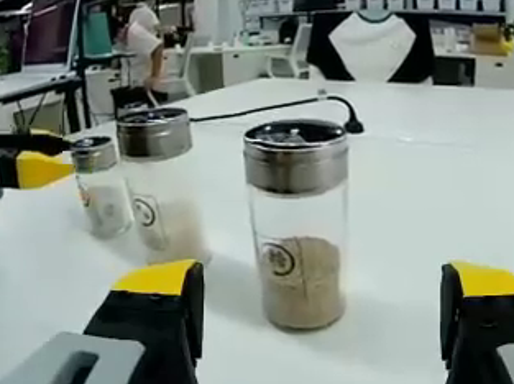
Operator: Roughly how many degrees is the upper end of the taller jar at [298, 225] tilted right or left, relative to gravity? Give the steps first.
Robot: Ends: upper [294, 120]; lower [303, 329]
Axis, lower to upper (right, down, forward): (-0.07, -0.91, -0.41)
Up: (-0.08, -0.90, -0.43)
Result: right by 1°
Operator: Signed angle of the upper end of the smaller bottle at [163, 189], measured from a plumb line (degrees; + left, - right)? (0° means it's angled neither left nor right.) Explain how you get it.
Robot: Ends: upper [148, 108]; lower [184, 268]
Axis, lower to upper (right, down, forward): (-0.12, -0.90, -0.41)
Up: (-0.08, -0.90, -0.43)
Result: 2
